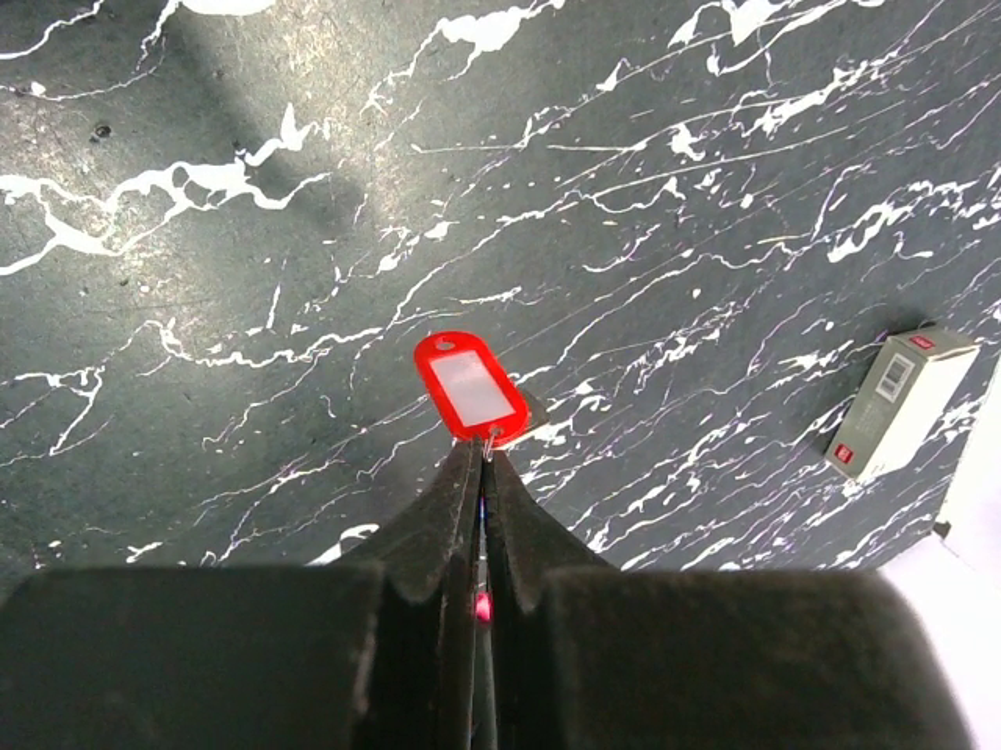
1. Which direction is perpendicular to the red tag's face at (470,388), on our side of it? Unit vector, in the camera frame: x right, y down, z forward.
[-0.06, -0.70, -0.71]
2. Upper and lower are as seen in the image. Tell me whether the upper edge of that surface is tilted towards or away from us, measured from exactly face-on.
away
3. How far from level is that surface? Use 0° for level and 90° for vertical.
85 degrees
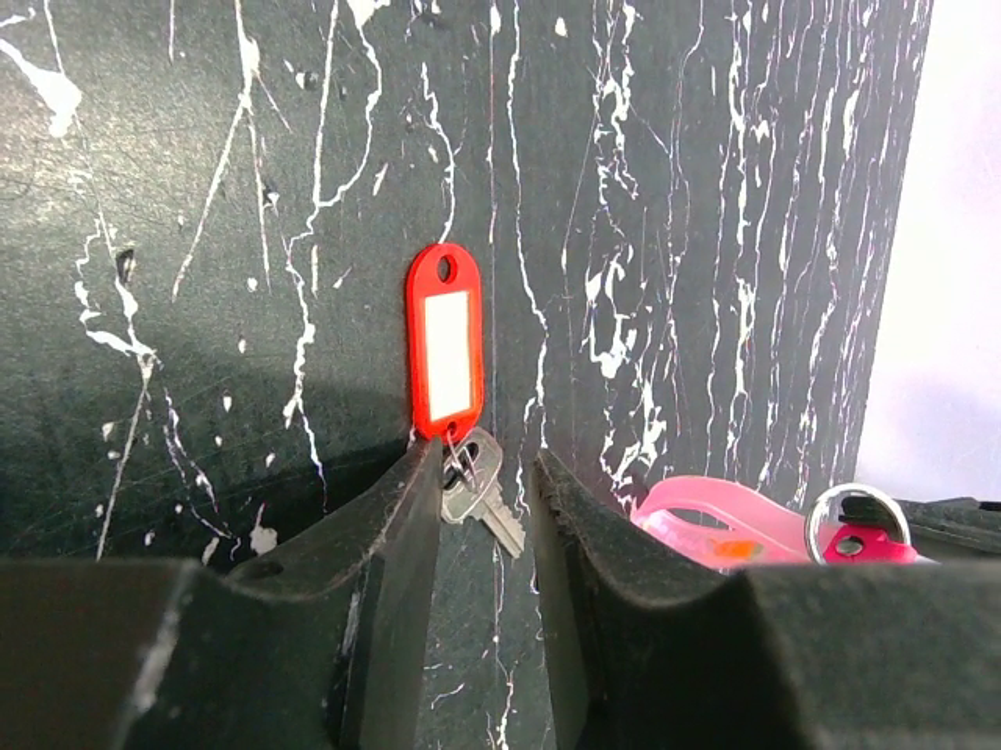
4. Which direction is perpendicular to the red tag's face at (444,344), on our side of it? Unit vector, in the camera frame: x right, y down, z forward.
[0.77, 0.15, -0.62]
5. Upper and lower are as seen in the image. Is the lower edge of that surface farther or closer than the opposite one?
farther
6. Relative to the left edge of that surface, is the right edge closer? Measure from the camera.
no
